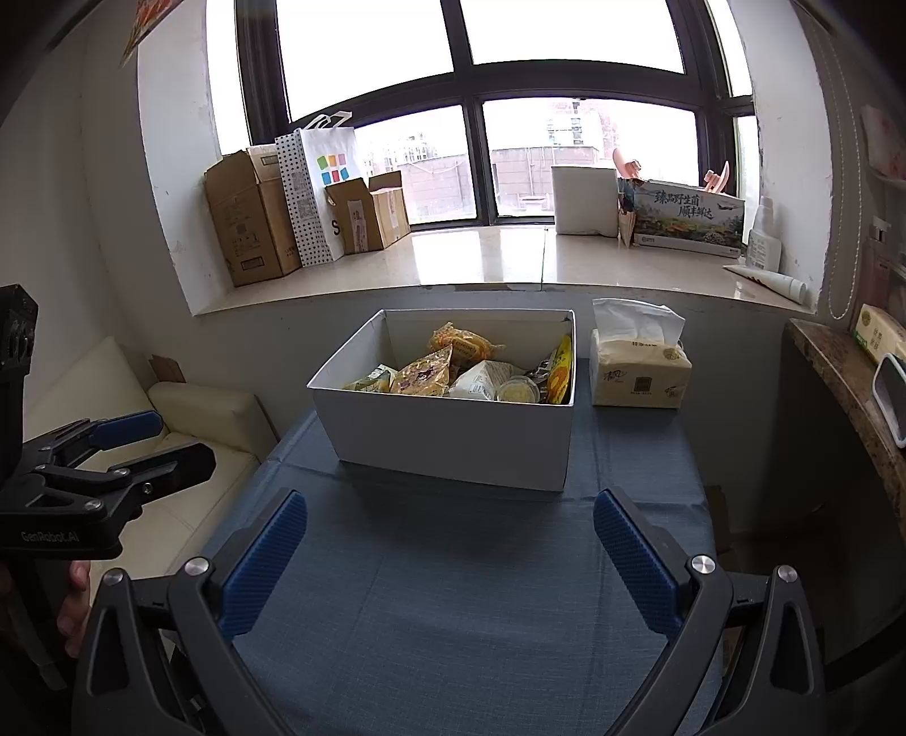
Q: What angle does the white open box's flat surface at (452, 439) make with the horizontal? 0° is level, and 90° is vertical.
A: 90°
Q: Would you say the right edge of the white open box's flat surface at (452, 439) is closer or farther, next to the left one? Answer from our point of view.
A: closer
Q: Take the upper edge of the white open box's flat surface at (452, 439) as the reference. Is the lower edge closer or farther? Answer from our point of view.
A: farther
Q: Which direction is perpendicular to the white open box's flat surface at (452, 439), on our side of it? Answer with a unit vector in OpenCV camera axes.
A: x=-0.27, y=0.54, z=-0.79
